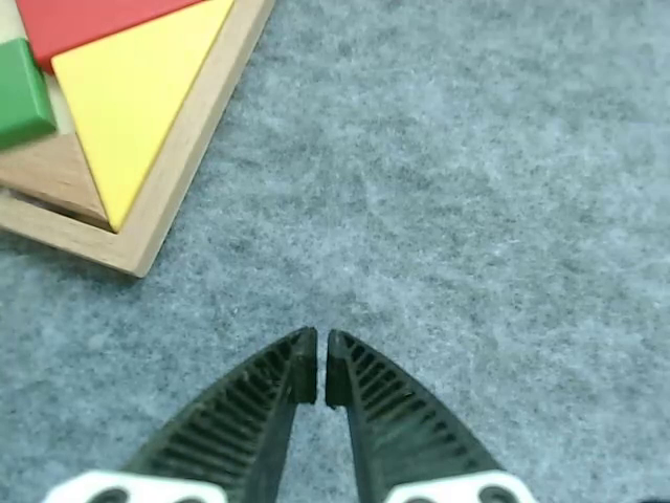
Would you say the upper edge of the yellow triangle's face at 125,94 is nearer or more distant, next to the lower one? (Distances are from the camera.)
more distant

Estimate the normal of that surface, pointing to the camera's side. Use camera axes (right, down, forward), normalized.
(0.00, -0.27, -0.96)

